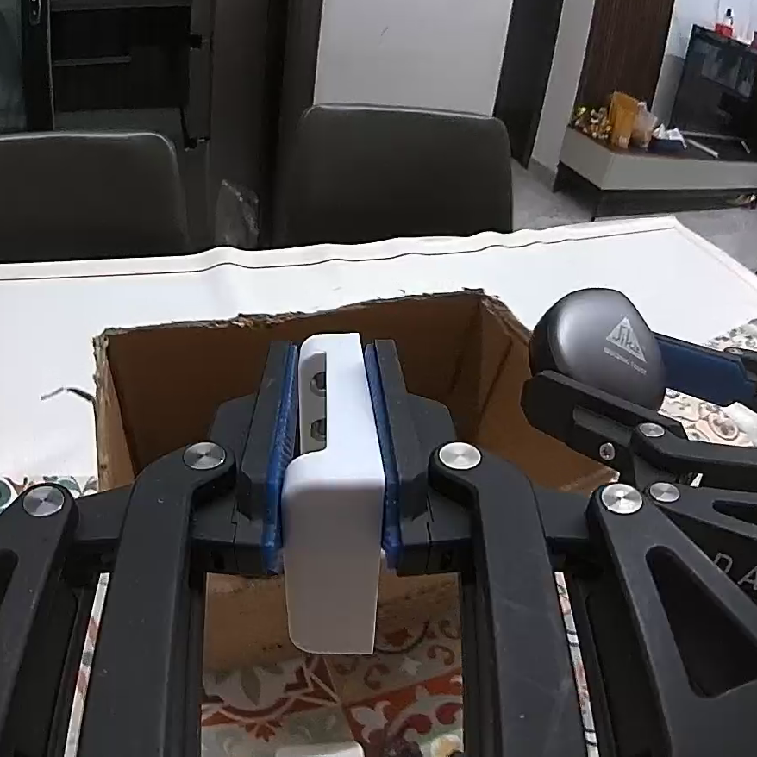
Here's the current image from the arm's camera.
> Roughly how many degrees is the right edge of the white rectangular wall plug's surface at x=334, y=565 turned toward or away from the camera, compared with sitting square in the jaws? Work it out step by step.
Normal (right, down, forward): (0.10, 0.56, -0.82)
Line between the fingertips: (0.99, -0.01, 0.10)
Result: 0 deg
